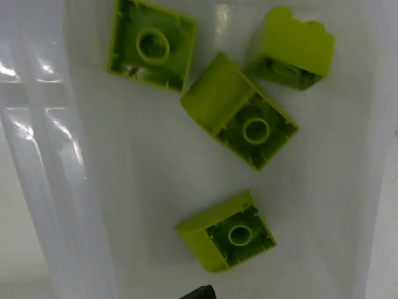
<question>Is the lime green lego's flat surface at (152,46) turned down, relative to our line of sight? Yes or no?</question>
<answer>Yes</answer>
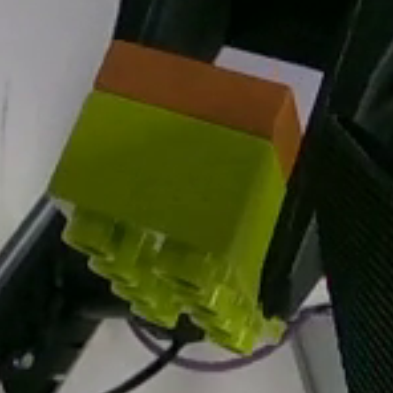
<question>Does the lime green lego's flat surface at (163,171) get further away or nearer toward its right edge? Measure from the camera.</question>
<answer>Nearer</answer>
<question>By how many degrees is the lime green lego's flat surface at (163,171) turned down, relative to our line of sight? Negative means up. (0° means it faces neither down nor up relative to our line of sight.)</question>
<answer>-8</answer>
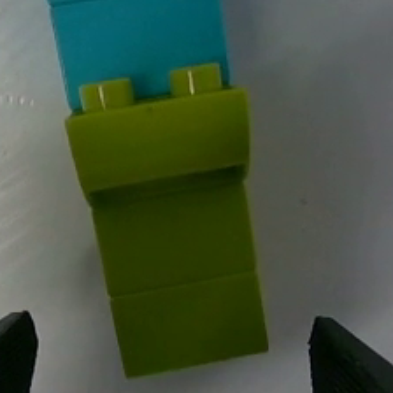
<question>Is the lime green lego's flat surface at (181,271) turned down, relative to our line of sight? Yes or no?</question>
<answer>Yes</answer>
